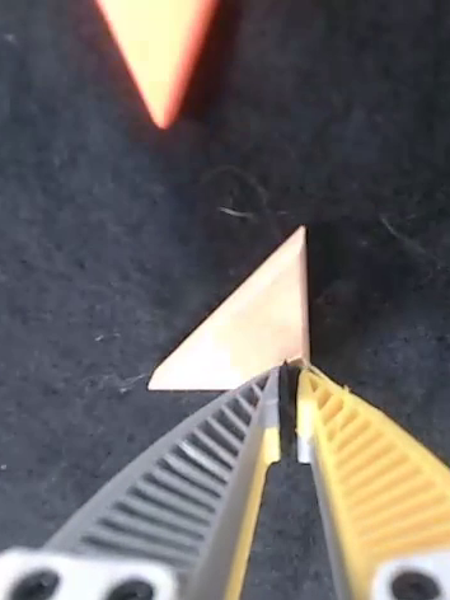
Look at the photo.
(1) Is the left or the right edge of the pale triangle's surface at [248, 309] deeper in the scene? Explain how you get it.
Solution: Normal (right, down, forward): (-0.38, 0.25, -0.89)
Result: Left.
